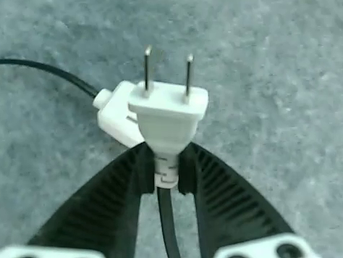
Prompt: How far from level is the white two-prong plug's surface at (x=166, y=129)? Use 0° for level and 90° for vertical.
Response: 60°

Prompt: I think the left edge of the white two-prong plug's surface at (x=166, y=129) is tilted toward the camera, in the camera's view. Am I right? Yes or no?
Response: no

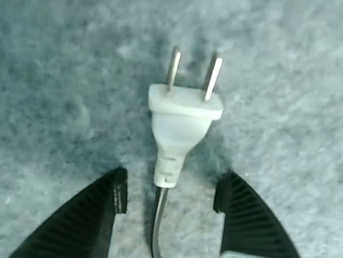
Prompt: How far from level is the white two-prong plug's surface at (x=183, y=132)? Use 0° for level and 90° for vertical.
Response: 3°

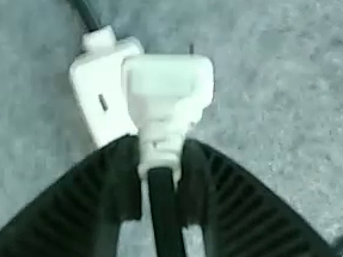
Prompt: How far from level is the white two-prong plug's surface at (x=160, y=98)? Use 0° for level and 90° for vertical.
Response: 49°

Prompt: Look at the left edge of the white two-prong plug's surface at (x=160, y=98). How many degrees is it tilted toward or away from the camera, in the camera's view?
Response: 8° away

